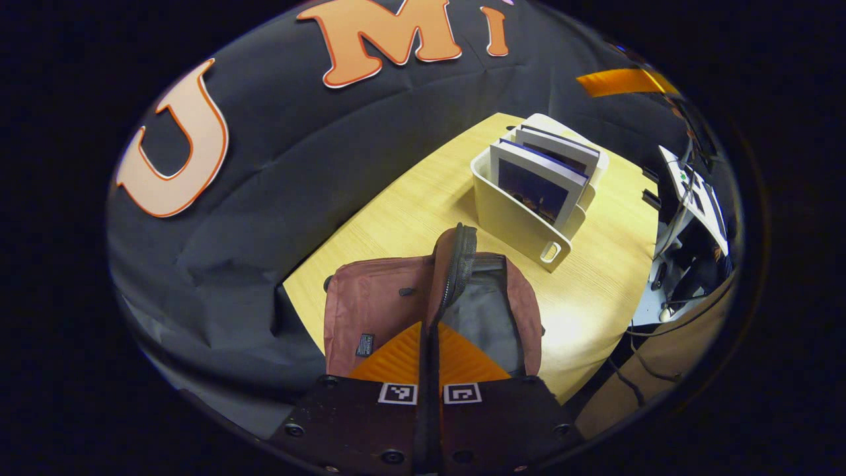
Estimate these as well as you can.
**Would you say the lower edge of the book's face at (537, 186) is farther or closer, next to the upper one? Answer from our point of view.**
Farther

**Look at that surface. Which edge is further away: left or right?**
The left edge

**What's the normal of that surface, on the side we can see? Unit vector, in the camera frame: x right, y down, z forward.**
[-0.73, 0.64, -0.22]

